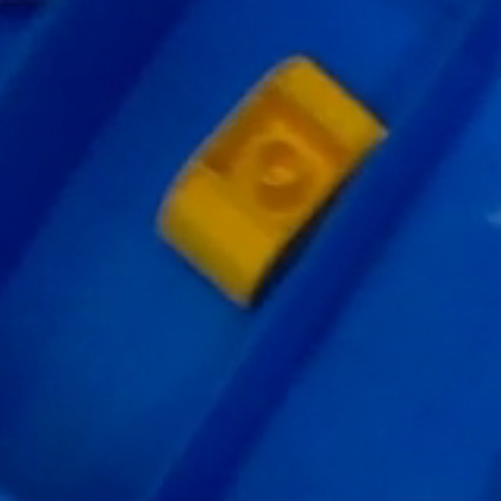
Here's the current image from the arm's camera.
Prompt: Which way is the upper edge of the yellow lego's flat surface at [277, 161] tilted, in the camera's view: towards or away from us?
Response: Away.

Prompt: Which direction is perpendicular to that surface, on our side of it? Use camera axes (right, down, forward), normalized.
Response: [-0.10, -0.38, -0.92]

